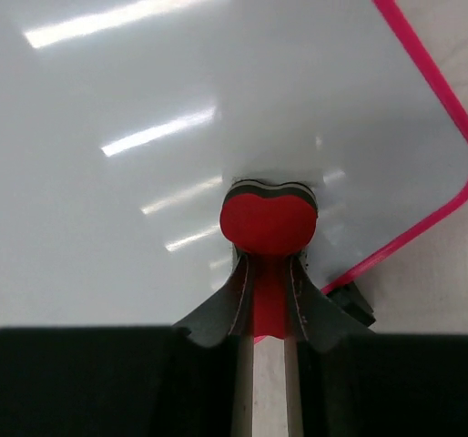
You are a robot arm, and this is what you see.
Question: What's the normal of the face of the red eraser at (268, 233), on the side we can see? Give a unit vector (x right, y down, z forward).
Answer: x=-0.14, y=0.27, z=-0.95

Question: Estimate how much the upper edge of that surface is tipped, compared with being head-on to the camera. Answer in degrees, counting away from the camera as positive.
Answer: -18

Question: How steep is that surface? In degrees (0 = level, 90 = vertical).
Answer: 28°

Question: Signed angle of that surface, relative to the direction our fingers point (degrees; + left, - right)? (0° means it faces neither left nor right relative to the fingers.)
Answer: 2

